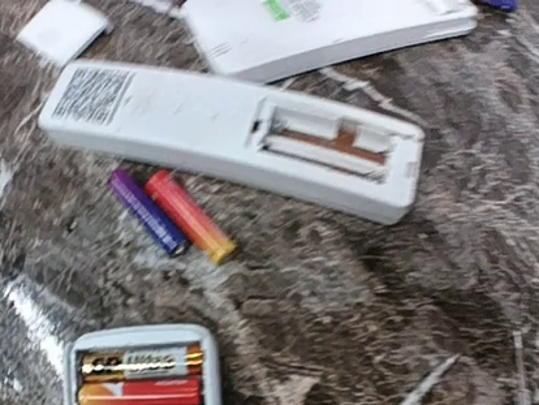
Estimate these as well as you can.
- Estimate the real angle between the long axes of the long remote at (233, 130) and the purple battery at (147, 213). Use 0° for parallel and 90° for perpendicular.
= 33 deg
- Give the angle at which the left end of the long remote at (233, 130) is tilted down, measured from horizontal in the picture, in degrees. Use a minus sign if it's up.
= -14
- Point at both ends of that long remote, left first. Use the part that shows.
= (43, 95) and (418, 187)
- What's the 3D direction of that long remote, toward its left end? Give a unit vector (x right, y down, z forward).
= x=-0.96, y=-0.27, z=0.04
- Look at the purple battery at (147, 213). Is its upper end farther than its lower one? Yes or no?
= Yes
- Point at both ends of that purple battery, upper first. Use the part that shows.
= (113, 173) and (181, 252)
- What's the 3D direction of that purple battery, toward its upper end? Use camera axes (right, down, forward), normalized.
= x=-0.66, y=-0.69, z=0.30
